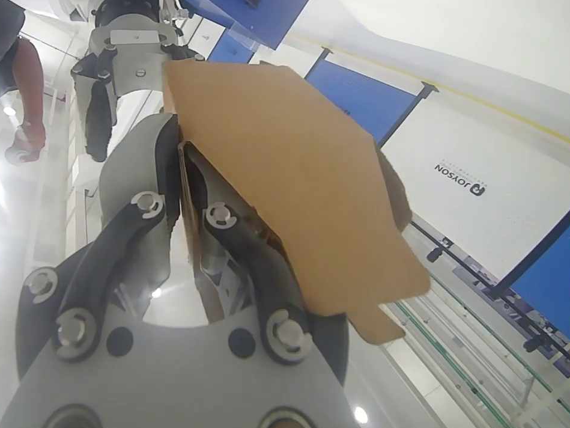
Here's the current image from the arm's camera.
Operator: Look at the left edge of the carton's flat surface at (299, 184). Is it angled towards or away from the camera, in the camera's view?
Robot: towards
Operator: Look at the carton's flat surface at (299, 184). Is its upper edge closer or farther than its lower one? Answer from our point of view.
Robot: farther
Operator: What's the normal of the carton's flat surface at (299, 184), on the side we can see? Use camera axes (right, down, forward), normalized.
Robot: [0.27, -0.59, -0.76]
